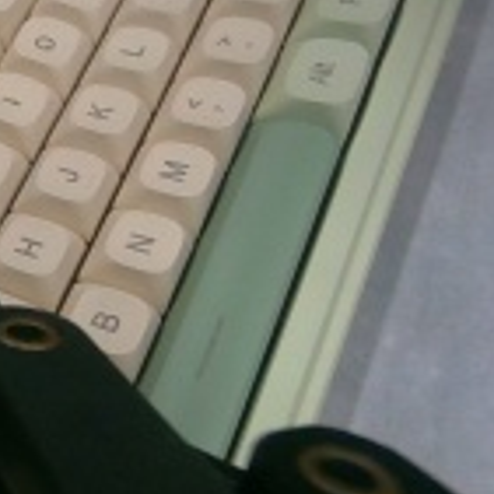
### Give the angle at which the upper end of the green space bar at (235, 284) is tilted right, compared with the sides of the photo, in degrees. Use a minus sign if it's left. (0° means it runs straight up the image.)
22

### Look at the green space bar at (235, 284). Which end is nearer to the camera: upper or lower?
lower

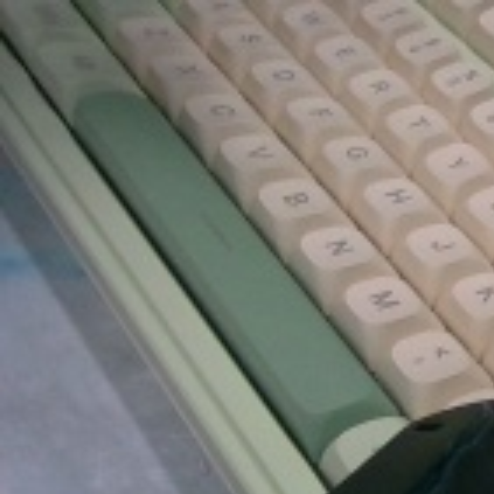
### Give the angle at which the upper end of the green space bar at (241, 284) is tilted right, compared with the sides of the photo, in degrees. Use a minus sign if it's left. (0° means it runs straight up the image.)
-36

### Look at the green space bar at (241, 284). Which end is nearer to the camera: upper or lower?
lower

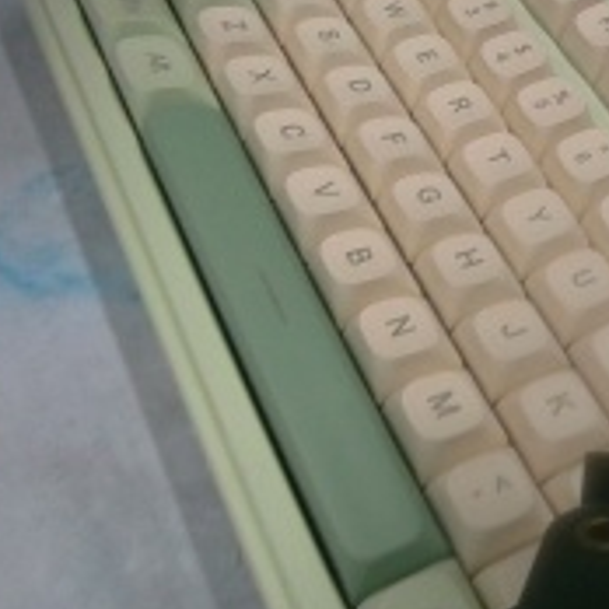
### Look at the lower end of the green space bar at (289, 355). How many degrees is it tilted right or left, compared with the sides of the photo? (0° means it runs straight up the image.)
25 degrees right

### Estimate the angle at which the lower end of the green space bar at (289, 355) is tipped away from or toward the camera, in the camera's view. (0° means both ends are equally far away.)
39 degrees toward

